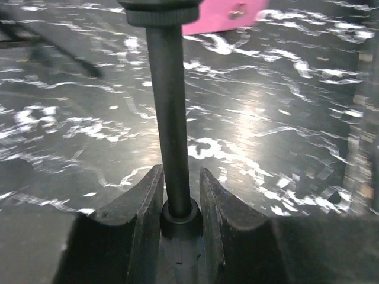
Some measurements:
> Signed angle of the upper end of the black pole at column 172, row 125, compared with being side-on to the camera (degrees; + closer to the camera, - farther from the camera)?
36
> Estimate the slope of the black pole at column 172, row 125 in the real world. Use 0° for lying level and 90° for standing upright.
41°.
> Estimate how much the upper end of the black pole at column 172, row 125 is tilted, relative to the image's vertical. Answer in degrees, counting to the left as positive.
6
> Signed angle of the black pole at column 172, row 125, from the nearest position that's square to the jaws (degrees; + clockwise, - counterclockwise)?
-4
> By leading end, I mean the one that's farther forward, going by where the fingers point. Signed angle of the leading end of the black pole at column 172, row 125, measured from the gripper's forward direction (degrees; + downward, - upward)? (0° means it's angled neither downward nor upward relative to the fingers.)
-75
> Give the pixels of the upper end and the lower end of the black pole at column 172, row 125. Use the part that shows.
column 162, row 26 and column 182, row 217
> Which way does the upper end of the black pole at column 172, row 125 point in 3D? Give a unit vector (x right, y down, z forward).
x=-0.05, y=-0.82, z=-0.57
